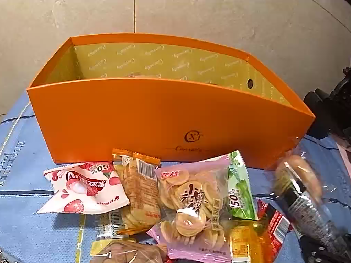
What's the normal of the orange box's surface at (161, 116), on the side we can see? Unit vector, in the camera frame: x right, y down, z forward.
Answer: [0.15, 0.64, -0.75]
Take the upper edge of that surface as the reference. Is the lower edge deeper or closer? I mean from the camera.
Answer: deeper
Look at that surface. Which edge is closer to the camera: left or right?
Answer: the left edge
